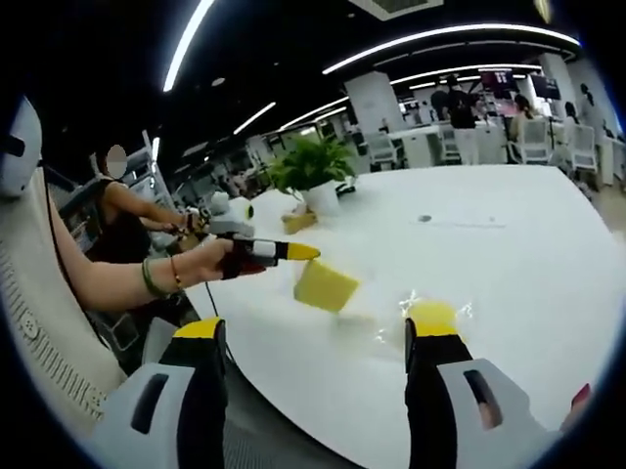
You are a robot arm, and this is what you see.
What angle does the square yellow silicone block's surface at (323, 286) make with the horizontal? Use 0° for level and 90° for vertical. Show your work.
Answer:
Normal (right, down, forward): (-0.01, 0.04, -1.00)
Up: (-0.35, -0.84, -0.41)
Result: 68°.
